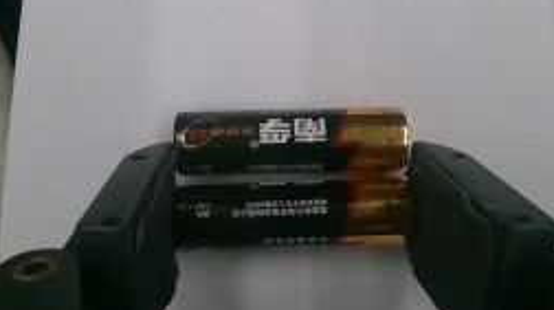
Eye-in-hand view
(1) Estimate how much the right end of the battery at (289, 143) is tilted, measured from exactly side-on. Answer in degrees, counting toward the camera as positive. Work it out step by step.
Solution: Ends: right (408, 139); left (175, 147)
Axis, left to right (right, down, forward): x=1.00, y=-0.03, z=0.05
Result: -5
